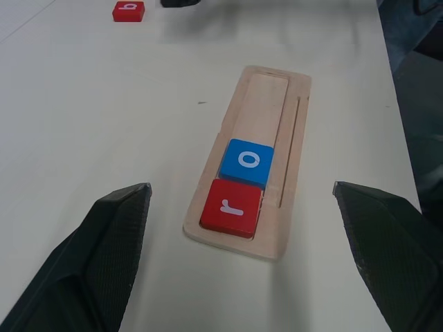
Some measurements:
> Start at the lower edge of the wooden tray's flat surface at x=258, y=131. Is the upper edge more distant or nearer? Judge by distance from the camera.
more distant
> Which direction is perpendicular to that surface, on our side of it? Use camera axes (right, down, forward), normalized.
x=0.01, y=-0.60, z=-0.80
